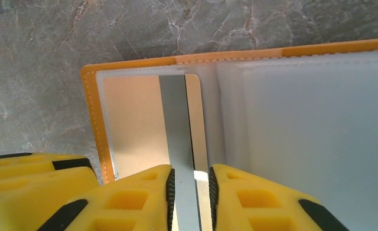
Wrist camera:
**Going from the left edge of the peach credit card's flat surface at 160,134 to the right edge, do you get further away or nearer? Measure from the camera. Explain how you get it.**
Normal (right, down, forward): [-0.50, 0.30, -0.81]
Result: Nearer

